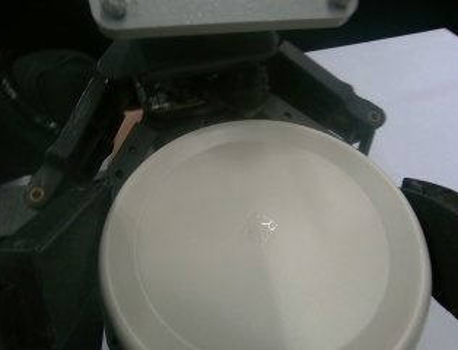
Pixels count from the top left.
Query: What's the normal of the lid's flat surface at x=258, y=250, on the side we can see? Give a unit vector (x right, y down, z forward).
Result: x=0.00, y=-0.59, z=-0.81
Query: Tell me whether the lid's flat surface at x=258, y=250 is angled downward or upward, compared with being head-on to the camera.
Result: Up
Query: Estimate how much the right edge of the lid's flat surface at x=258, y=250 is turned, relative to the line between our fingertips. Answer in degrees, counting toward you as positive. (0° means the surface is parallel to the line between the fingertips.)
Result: 1
